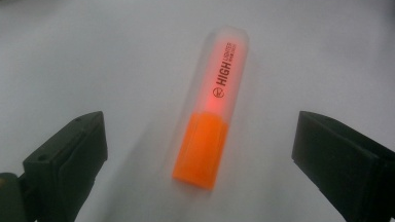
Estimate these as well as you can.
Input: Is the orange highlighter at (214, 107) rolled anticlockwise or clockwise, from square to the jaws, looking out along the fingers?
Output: clockwise
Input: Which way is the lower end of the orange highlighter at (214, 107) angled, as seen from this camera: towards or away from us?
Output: towards
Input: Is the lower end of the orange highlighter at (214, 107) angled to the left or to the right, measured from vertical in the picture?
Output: left
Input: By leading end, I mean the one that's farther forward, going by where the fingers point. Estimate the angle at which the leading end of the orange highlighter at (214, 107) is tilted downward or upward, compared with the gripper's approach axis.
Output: 47 deg up
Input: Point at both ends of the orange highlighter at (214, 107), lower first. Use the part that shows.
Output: (193, 184) and (235, 28)
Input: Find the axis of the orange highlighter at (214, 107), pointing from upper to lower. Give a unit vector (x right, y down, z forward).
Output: [-0.26, 0.87, -0.41]
